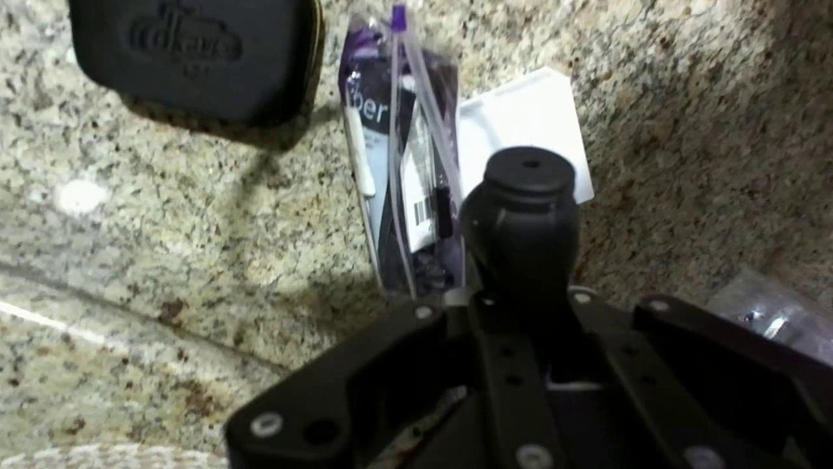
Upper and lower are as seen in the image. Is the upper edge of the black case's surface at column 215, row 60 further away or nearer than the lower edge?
Nearer.
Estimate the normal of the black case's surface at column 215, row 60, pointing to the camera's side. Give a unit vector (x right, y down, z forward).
(0.12, 0.49, -0.86)
